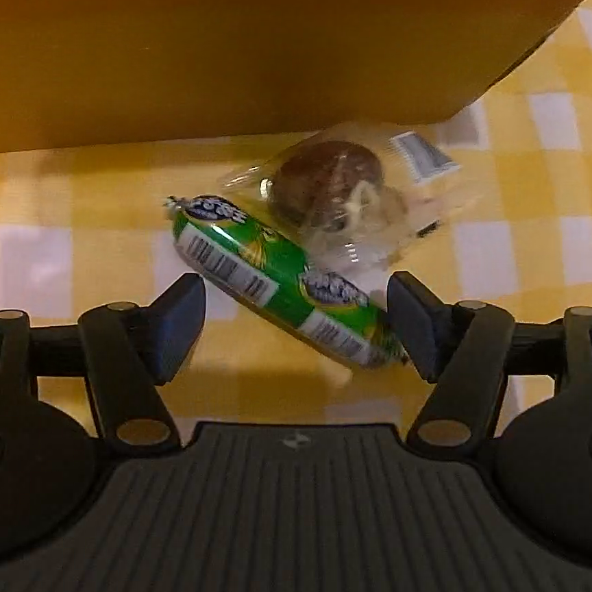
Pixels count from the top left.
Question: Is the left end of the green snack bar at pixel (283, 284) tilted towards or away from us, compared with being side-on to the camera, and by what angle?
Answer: 7 degrees towards

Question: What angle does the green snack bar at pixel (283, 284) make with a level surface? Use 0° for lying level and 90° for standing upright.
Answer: 0 degrees

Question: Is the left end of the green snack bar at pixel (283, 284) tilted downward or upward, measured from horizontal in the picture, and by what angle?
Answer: 35 degrees up

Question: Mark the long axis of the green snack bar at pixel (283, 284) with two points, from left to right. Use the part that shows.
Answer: (168, 201) and (400, 362)

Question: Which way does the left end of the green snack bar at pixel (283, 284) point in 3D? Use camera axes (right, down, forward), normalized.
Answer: [-0.81, -0.57, -0.14]

